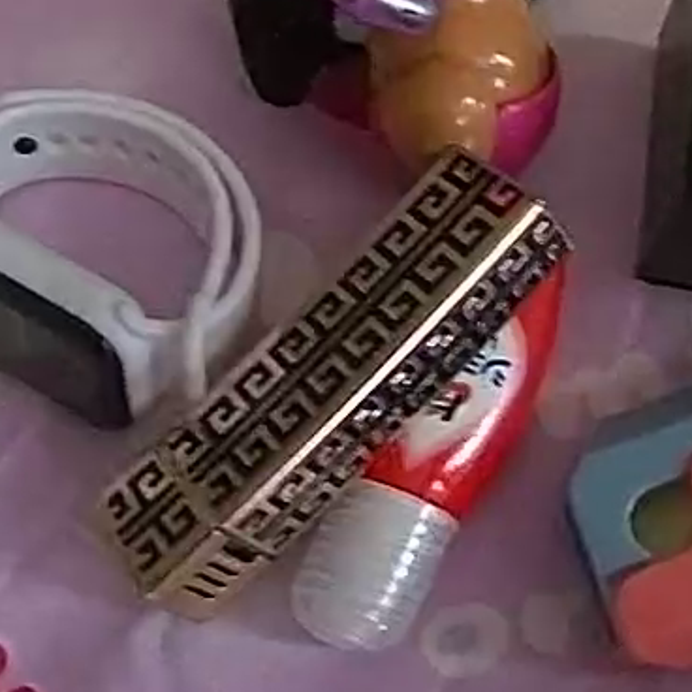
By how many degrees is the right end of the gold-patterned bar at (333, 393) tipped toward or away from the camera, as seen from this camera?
toward by 3°
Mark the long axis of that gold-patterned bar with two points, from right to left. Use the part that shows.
(525, 190) and (131, 584)
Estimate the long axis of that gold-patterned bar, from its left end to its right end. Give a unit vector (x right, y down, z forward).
x=0.69, y=-0.72, z=-0.02
